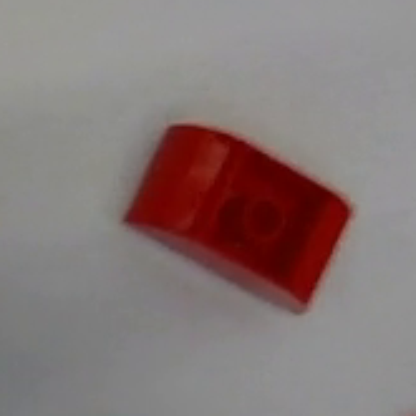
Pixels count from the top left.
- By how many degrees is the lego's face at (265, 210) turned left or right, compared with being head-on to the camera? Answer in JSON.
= {"direction": "right", "degrees": 28}
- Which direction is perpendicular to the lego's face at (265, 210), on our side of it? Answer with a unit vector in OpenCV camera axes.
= x=0.43, y=0.03, z=-0.90
